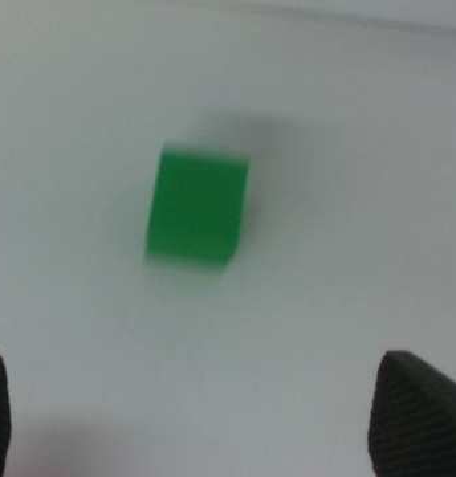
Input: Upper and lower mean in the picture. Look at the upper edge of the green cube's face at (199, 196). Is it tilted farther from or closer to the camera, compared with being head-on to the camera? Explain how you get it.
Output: Normal (right, down, forward): [0.18, -0.22, -0.96]
Result: Farther from the camera.
